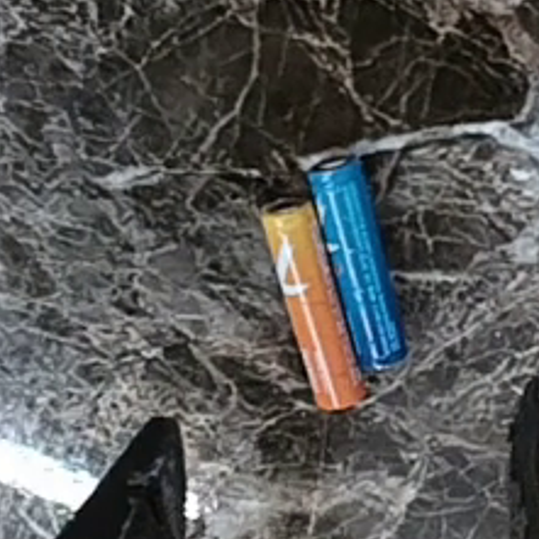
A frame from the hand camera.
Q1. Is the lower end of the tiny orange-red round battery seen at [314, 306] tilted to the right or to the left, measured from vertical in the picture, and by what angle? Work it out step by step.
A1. Ends: lower [344, 410]; upper [285, 203]
Result: right by 16°

